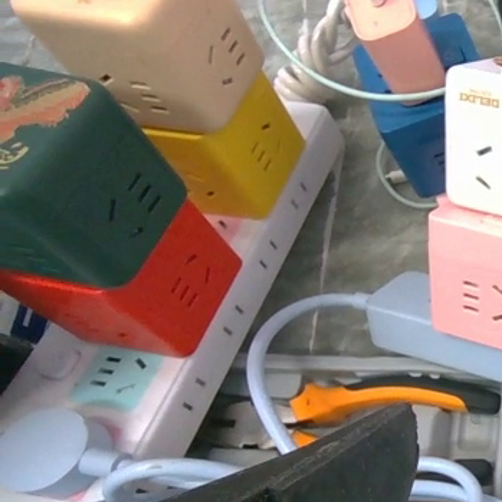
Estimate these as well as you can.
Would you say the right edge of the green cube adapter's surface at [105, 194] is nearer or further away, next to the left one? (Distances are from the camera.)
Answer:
Further away.
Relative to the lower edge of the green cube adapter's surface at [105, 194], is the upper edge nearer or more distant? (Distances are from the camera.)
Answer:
Nearer.
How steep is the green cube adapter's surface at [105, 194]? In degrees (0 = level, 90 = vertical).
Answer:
88°.
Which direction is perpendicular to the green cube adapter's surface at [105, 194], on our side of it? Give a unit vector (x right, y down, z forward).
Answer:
x=0.80, y=0.21, z=-0.56
